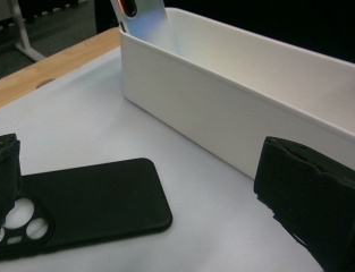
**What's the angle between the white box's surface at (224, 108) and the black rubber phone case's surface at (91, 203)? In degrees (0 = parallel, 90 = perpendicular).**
86 degrees

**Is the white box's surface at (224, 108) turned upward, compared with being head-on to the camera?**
no

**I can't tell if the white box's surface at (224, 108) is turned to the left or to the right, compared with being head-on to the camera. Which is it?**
left

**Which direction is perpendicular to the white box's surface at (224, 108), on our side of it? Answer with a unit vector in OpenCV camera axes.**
(-0.61, 0.54, -0.59)

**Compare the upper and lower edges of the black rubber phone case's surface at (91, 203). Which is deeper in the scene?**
upper

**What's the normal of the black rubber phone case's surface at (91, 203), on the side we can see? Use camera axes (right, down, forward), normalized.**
(0.18, -0.69, -0.70)

